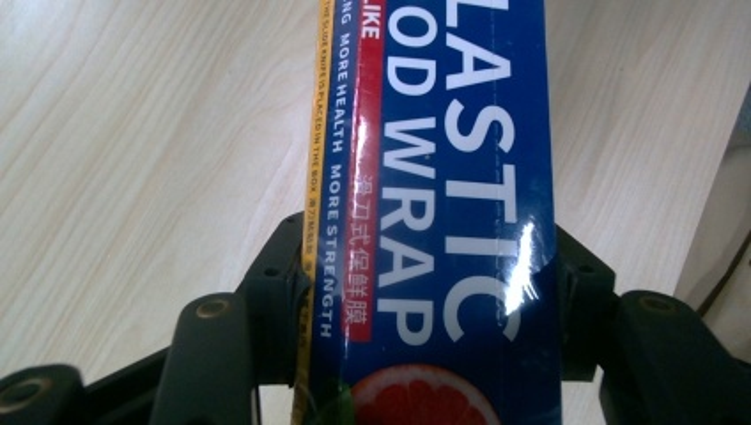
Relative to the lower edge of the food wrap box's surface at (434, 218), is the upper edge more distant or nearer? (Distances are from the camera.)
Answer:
more distant
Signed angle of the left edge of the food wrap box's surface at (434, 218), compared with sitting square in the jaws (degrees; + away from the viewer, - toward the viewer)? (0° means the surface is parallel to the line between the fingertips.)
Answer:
-4
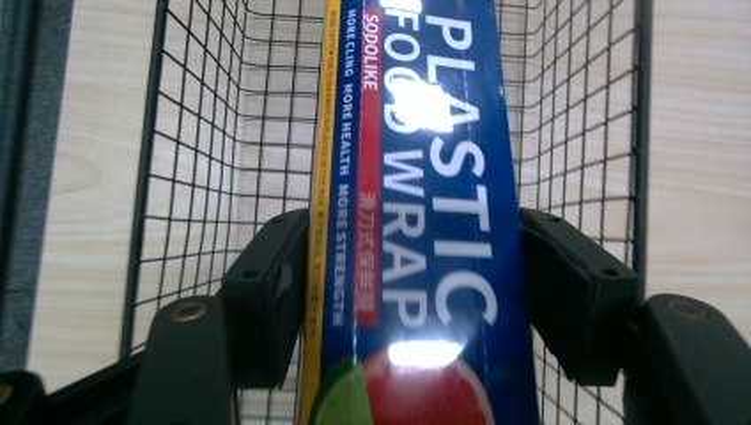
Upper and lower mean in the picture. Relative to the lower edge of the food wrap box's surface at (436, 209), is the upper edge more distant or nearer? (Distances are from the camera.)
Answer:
more distant
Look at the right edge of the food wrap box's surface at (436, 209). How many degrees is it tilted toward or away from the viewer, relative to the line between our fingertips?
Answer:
8° away
